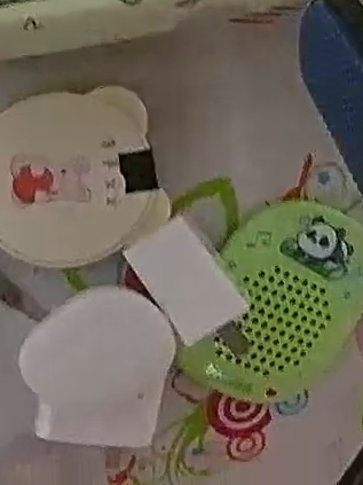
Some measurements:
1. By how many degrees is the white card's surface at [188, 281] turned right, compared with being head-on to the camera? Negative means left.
-9
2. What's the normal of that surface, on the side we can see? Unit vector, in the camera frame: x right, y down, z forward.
x=-0.17, y=0.04, z=-0.99
